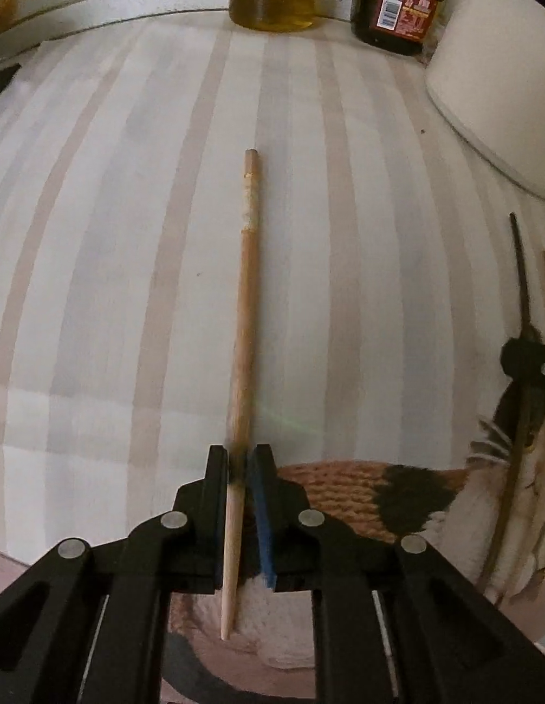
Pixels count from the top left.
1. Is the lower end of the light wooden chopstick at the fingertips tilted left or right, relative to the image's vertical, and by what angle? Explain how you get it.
Ends: lower x=225, y=639; upper x=254, y=149
Result: Left by 3°.
